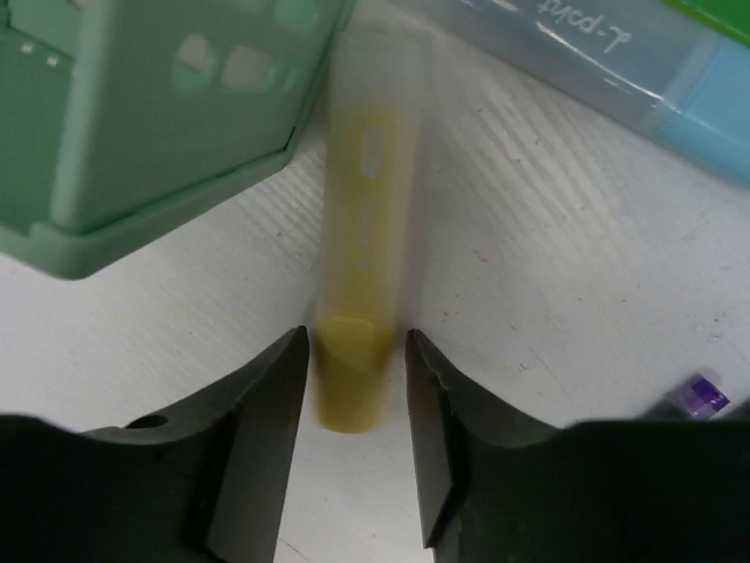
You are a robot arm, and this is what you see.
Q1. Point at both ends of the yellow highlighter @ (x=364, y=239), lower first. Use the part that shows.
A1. (x=343, y=431) and (x=388, y=30)

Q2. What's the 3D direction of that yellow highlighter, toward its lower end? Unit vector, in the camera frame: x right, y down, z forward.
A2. (-0.11, 0.93, 0.36)

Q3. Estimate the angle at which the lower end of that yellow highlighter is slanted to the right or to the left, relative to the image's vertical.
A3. 6° left

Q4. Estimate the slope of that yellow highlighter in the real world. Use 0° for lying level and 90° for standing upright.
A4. 2°

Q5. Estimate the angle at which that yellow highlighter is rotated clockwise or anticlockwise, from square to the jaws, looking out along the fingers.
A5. 7° clockwise

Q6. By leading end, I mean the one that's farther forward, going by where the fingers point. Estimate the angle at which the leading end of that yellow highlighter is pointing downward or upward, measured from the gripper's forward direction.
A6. 61° up

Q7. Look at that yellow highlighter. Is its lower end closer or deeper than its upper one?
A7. deeper

